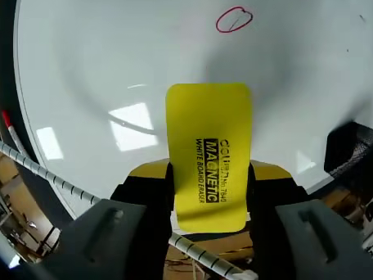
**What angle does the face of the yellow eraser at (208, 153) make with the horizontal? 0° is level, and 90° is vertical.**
14 degrees

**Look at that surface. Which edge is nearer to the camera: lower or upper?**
upper

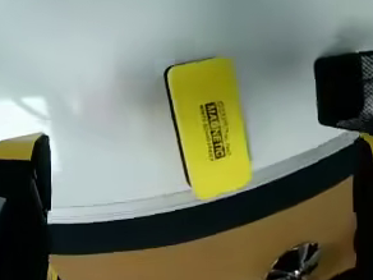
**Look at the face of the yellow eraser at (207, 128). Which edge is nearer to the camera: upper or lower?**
upper

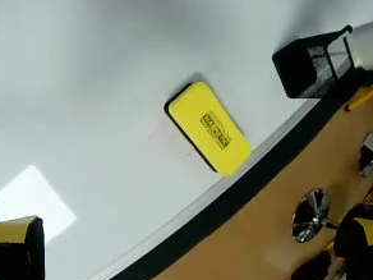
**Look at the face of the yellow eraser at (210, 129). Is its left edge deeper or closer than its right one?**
closer

